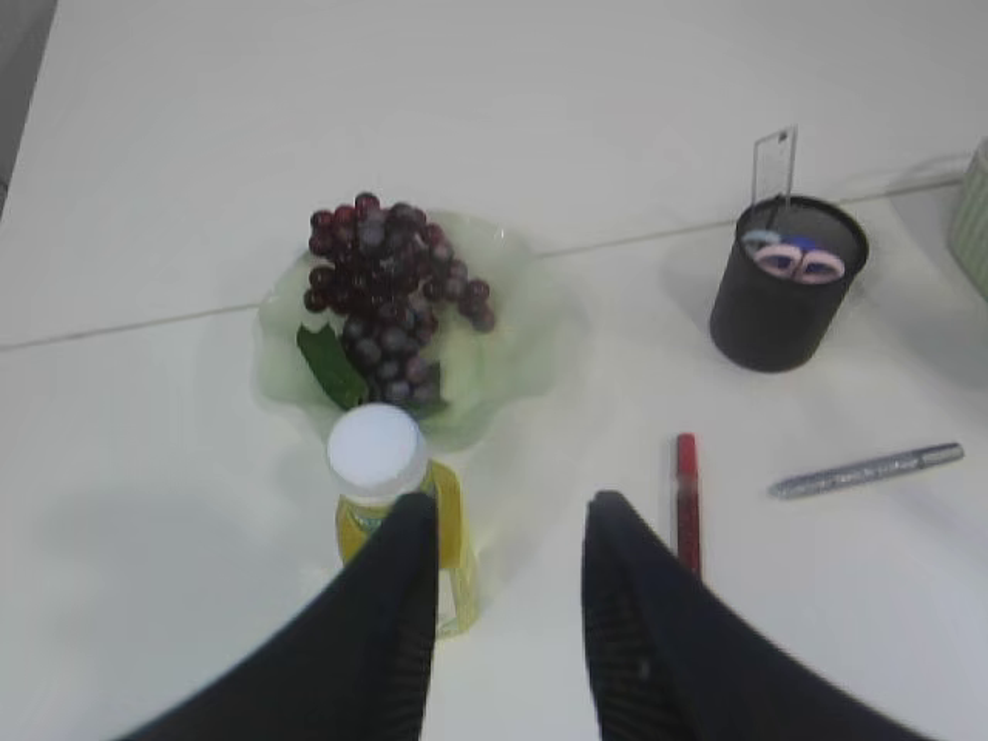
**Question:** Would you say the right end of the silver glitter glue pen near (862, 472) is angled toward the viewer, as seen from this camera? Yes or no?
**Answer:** No

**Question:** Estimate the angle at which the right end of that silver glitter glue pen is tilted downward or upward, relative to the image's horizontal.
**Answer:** 13° upward

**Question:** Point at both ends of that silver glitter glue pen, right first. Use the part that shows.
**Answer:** (962, 449) and (770, 494)

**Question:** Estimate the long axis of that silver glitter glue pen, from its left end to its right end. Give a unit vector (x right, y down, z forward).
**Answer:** (0.97, -0.21, 0.08)

